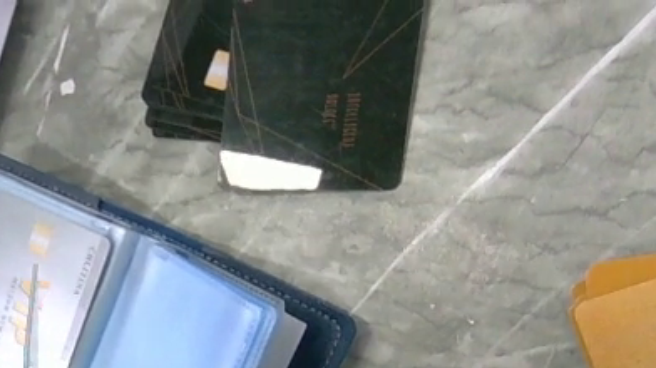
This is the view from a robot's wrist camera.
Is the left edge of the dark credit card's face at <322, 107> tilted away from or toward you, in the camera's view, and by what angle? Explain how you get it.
Normal (right, down, forward): x=-0.25, y=-0.14, z=-0.96
Result: 16 deg away
